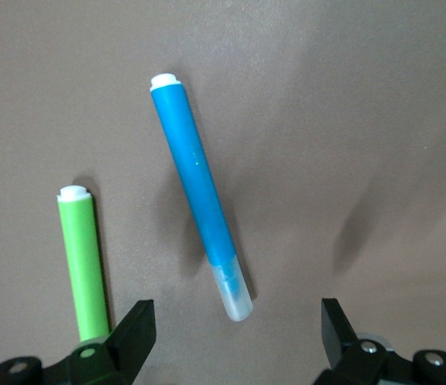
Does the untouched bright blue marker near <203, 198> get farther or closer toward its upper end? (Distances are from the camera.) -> Closer.
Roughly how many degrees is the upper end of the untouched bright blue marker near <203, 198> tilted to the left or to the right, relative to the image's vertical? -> 18° to the left.
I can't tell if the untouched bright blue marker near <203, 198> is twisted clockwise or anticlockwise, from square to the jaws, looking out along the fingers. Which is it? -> Anticlockwise.
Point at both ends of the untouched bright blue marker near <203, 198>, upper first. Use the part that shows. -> <163, 73> and <242, 320>
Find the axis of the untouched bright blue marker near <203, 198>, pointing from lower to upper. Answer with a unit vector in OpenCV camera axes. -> [-0.29, -0.94, -0.19]
